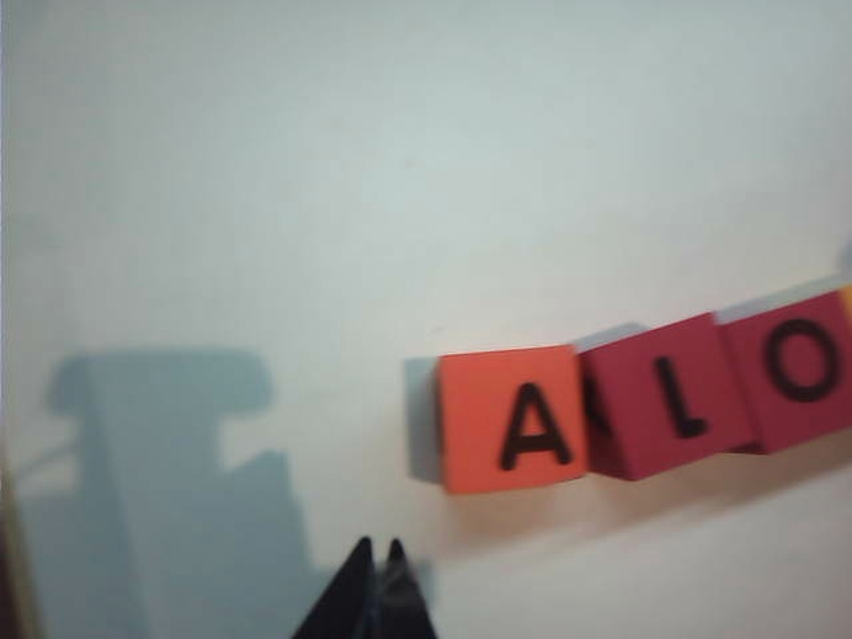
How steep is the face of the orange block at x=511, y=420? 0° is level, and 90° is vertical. 1°
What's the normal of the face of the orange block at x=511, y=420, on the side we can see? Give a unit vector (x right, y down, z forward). (0.03, -0.17, -0.98)
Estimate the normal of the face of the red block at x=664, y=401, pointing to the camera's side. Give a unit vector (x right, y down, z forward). (0.02, -0.16, -0.99)
